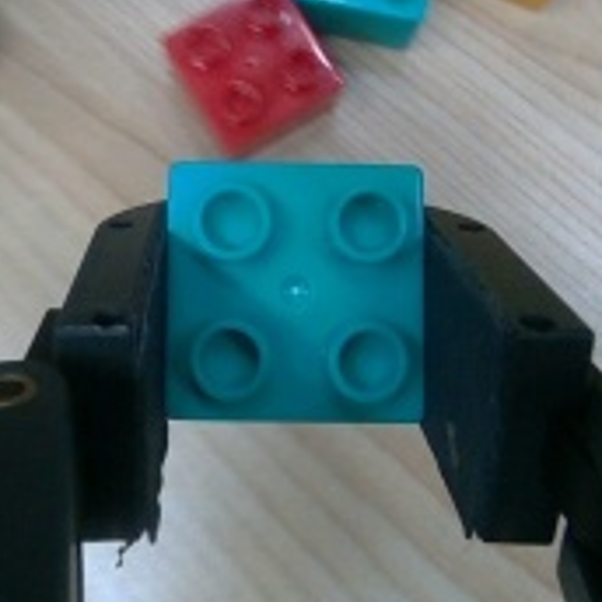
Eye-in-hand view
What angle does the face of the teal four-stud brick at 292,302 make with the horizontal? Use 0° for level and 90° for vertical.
6°
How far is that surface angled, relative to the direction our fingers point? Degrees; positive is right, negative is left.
-7
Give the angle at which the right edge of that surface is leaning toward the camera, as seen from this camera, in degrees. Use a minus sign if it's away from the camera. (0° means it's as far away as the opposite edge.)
0
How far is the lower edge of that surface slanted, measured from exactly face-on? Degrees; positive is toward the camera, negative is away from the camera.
-3
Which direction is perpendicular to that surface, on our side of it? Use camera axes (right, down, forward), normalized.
[0.02, 0.04, -1.00]
